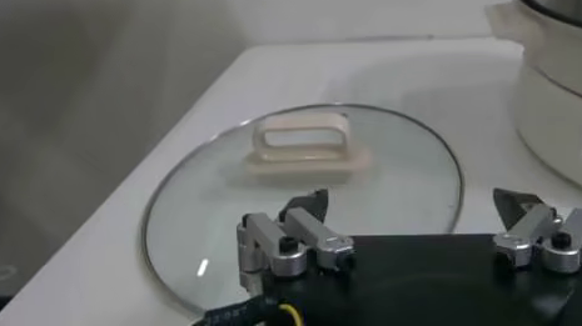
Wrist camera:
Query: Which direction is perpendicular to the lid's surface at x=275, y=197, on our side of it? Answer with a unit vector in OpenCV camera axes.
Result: x=-0.17, y=-0.79, z=-0.59
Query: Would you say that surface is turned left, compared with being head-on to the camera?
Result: Yes
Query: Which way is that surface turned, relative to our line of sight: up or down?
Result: Up
